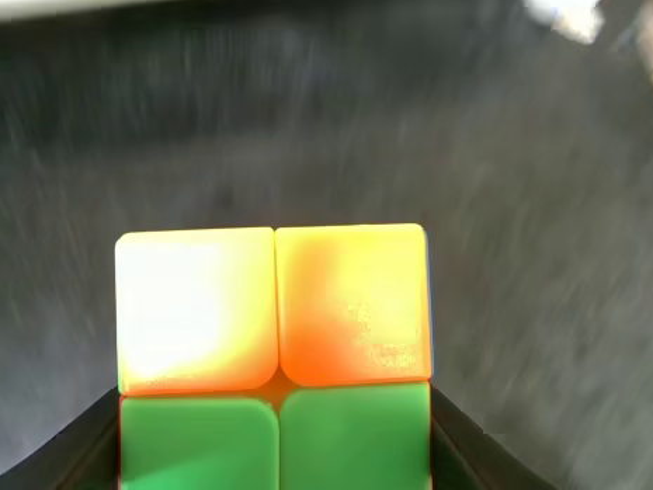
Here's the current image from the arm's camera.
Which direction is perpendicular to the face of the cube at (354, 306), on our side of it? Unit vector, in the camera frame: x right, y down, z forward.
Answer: x=0.15, y=-0.10, z=-0.98
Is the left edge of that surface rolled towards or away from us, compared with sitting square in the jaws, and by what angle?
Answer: towards by 3°
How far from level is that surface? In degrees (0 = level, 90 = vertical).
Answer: 9°
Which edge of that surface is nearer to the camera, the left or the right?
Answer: left
